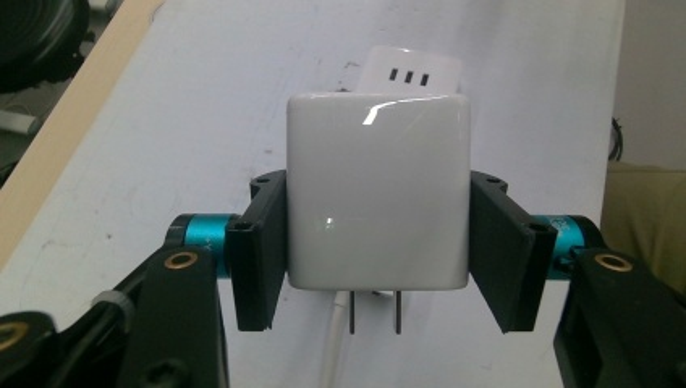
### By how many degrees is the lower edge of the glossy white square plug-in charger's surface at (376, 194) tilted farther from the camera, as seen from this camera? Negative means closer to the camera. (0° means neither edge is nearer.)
2

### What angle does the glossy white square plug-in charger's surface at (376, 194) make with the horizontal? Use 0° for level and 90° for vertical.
23 degrees

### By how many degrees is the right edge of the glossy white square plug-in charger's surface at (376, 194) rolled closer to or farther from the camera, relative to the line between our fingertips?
1 degree closer

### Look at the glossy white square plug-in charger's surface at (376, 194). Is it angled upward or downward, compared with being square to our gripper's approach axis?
Up

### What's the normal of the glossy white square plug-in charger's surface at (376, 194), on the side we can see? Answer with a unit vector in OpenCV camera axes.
x=-0.03, y=0.03, z=-1.00

